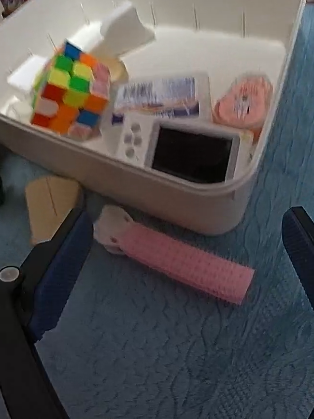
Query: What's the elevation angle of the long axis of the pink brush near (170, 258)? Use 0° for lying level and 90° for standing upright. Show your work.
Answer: Ends: right (247, 291); left (96, 219)
Axis, left to right (right, down, forward): x=0.85, y=0.39, z=-0.34
Up: x=-0.22, y=-0.41, z=-0.88
Result: 3 degrees.
